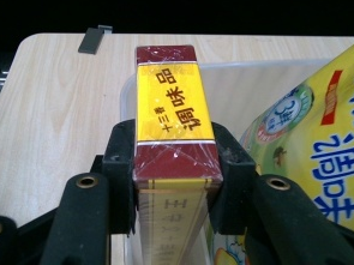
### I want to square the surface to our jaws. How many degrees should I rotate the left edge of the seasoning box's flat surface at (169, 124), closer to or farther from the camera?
0 deg.

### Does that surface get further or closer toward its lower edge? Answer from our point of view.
Closer.

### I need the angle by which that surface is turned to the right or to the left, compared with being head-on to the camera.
7 deg to the right.

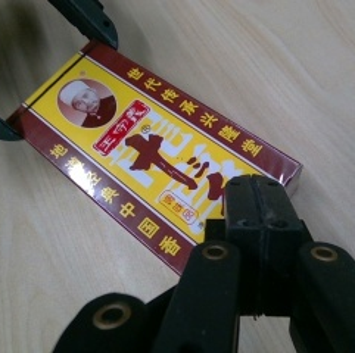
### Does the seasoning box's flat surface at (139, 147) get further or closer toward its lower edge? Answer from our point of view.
Closer.

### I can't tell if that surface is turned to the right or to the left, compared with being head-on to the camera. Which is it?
To the left.

